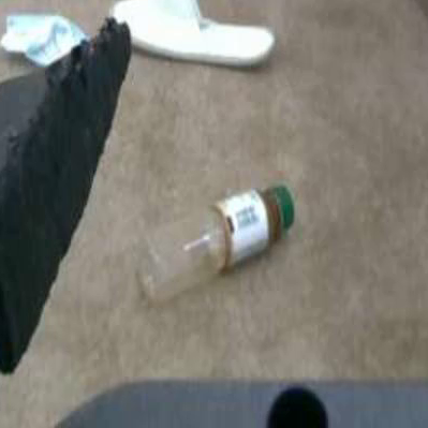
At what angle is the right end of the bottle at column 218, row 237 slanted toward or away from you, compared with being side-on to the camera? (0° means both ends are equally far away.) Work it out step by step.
Ends: right column 293, row 200; left column 139, row 278
Axis, left to right (right, down, forward): x=0.88, y=-0.30, z=0.37
Result: 22° away from me.
